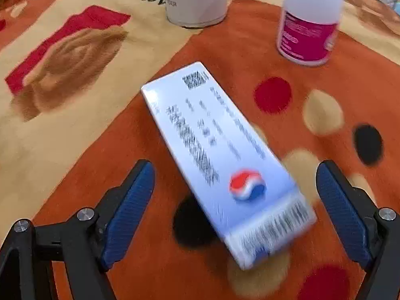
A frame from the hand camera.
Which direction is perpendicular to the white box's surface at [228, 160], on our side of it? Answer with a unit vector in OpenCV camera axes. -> x=-0.11, y=-0.46, z=-0.88
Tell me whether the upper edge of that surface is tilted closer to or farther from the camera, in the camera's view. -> Farther.
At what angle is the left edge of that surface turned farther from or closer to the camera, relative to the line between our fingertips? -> Farther by 1°.
